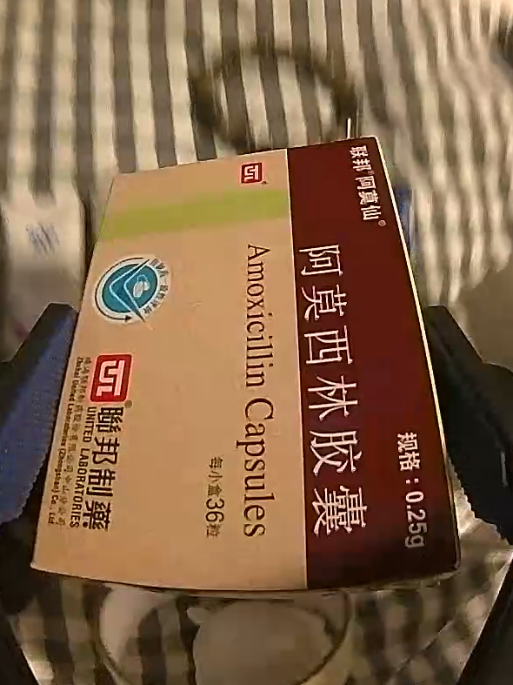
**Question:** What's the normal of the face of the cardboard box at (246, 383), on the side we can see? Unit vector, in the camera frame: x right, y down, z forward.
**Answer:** x=-0.17, y=-0.46, z=-0.87

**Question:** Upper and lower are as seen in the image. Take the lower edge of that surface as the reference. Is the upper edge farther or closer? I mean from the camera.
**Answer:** Farther

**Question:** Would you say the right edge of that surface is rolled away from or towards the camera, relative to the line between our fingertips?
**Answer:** Towards the camera

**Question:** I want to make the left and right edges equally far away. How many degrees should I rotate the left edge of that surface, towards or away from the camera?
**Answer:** Turn it towards the camera by 12 deg

